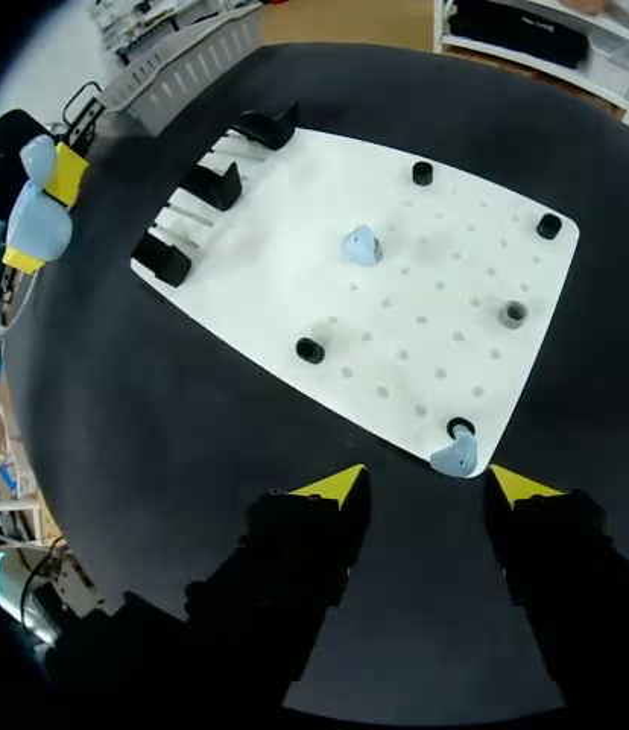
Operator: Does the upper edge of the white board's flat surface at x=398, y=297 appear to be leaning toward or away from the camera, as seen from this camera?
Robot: Away
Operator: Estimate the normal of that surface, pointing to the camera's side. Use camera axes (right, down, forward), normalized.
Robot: (-0.33, -0.16, -0.93)
